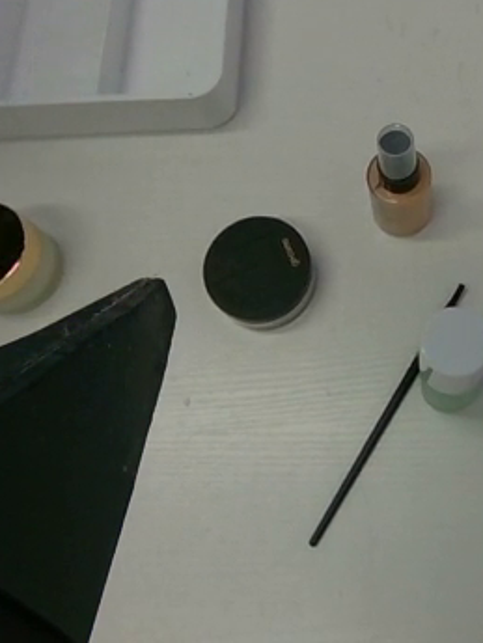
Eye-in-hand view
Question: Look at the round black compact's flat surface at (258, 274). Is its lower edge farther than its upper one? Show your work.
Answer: Normal (right, down, forward): (-0.25, -0.14, -0.96)
Result: no

